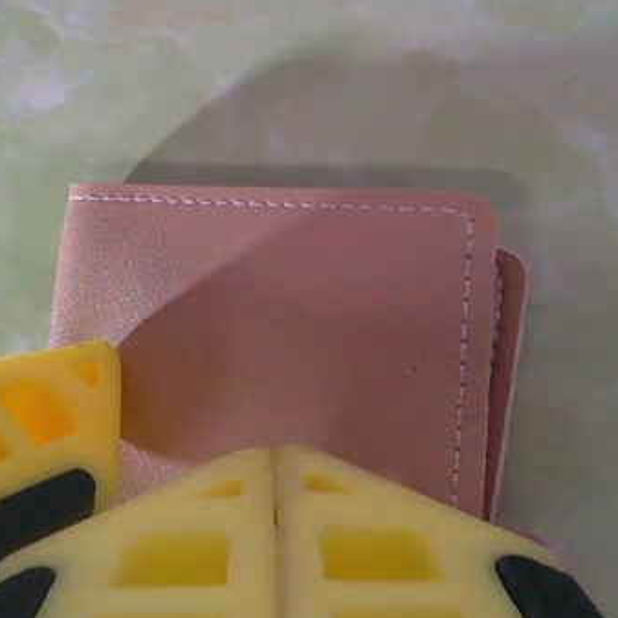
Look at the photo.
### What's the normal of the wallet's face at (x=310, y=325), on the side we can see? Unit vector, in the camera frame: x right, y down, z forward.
[-0.27, 0.04, -0.96]

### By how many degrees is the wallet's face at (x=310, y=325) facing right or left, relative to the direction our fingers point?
21° left

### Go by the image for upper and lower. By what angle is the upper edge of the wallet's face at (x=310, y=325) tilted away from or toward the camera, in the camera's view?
4° toward the camera

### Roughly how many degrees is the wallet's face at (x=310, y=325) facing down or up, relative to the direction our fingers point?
31° up

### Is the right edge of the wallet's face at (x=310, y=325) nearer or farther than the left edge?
nearer

